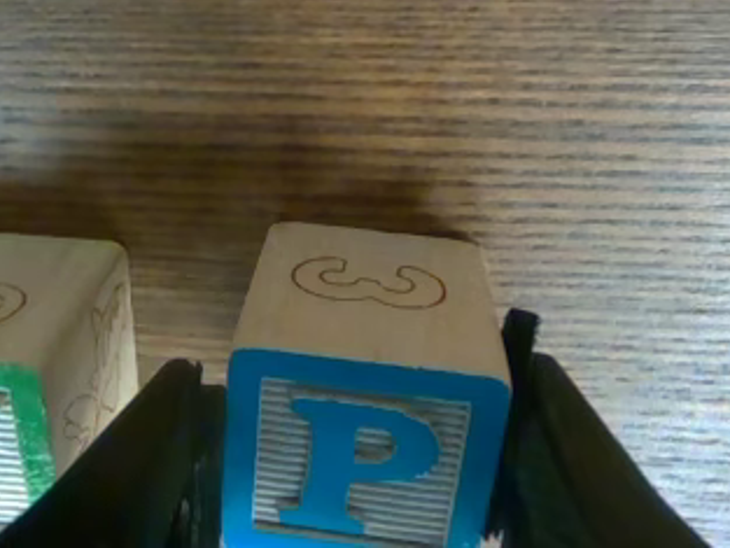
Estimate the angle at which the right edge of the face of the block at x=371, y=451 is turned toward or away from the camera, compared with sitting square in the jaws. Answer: 6° toward the camera.
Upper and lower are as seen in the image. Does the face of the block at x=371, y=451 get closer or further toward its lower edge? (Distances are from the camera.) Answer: Further.
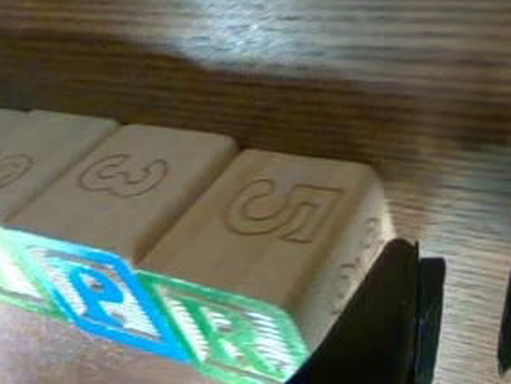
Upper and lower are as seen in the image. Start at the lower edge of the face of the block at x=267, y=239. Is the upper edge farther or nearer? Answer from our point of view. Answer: Farther.
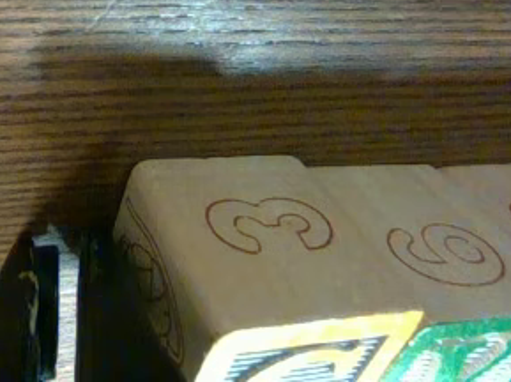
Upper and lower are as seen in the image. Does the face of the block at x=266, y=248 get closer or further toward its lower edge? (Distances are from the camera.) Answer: Closer.
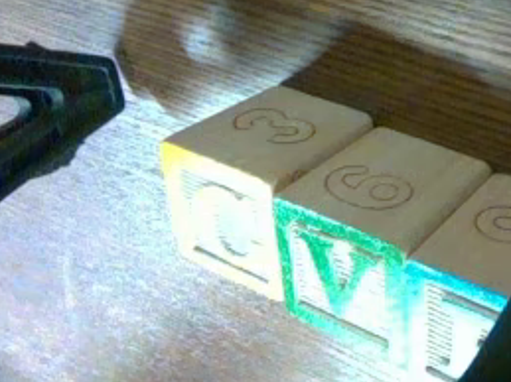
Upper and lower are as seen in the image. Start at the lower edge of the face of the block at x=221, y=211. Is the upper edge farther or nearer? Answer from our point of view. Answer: Nearer.
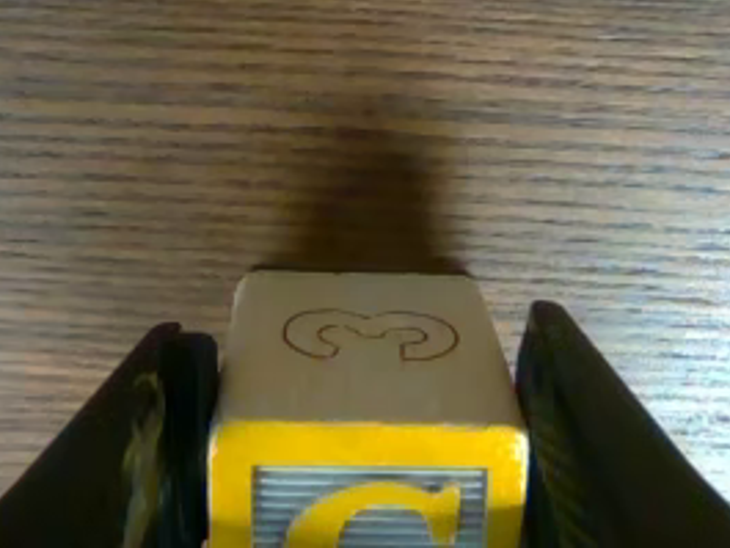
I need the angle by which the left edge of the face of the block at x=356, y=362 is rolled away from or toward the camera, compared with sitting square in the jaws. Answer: 1° toward the camera.
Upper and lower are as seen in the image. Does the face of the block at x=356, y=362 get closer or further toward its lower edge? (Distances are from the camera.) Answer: Closer.
